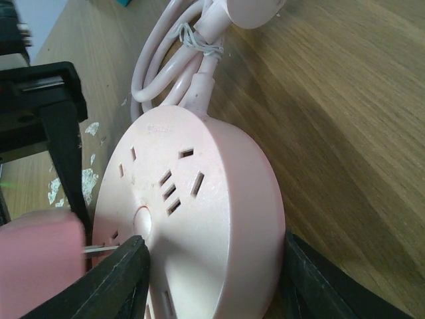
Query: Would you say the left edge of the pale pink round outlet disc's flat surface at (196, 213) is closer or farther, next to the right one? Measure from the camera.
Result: farther
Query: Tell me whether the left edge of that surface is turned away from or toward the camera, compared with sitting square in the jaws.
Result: away from the camera
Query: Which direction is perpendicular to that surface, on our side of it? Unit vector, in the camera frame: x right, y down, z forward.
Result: (-0.70, -0.18, -0.69)
